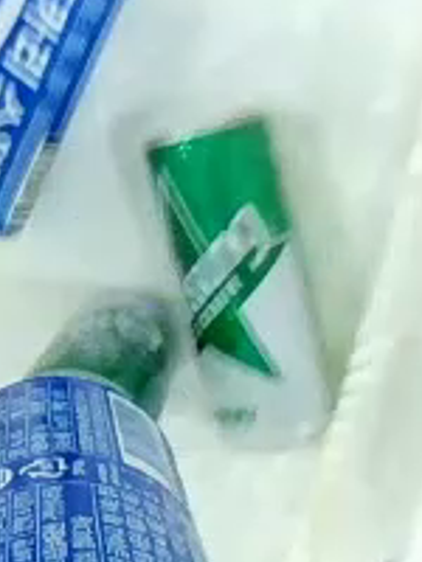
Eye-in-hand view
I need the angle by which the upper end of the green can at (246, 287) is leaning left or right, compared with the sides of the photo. 14° left
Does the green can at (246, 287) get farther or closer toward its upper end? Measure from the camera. Closer
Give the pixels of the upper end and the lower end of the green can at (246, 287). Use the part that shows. (204, 130) and (284, 445)
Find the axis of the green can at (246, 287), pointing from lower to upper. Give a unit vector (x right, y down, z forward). x=-0.25, y=-0.96, z=-0.15
